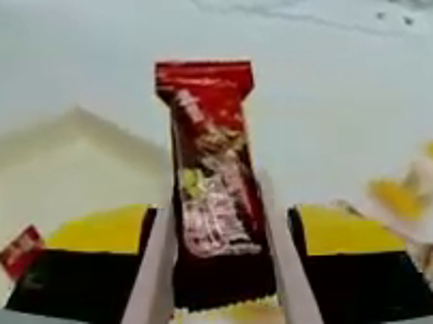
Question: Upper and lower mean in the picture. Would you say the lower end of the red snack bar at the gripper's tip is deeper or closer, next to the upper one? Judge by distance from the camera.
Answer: Closer

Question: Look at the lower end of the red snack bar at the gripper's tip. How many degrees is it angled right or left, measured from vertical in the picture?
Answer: Right by 7 degrees

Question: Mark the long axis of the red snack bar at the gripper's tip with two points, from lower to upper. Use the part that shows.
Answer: (x=230, y=307) and (x=201, y=58)

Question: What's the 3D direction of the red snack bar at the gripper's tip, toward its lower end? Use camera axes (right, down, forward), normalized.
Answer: x=0.10, y=0.82, z=-0.57

